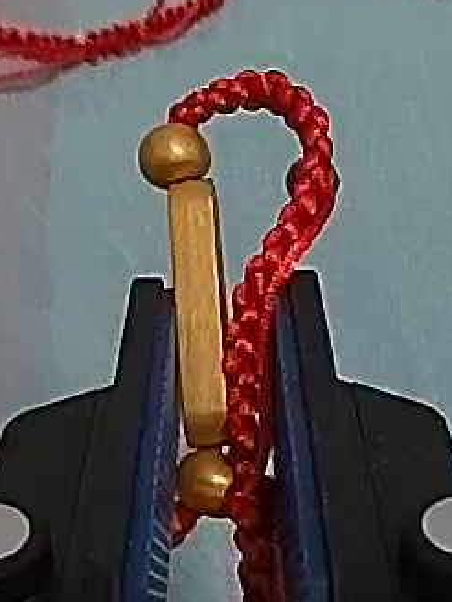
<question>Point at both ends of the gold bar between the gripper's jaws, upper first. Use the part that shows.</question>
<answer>column 193, row 179 and column 204, row 446</answer>
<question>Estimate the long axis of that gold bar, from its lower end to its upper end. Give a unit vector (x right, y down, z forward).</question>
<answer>x=-0.05, y=-0.83, z=0.55</answer>
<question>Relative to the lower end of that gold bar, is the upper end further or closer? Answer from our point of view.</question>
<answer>further</answer>
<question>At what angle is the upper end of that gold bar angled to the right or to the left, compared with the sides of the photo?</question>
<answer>3° left</answer>
